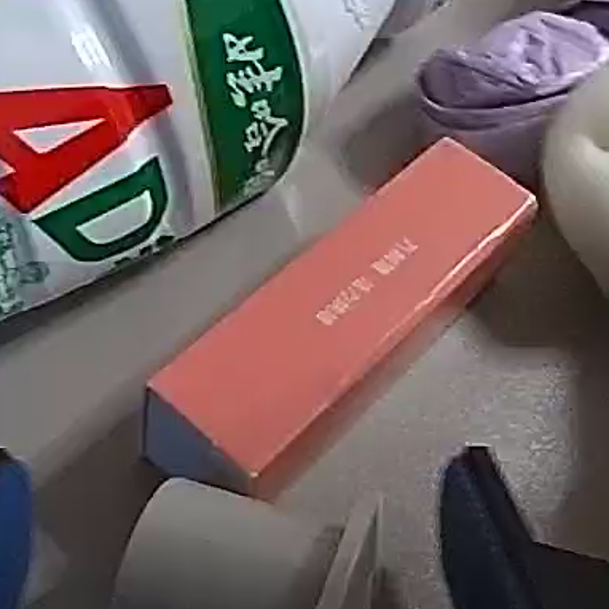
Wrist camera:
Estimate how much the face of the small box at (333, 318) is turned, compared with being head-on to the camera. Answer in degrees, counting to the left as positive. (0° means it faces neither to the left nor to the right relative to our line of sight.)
-15

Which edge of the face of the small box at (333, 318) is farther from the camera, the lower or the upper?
Upper.

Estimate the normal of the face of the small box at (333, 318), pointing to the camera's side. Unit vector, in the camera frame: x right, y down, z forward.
x=0.20, y=-0.54, z=-0.82

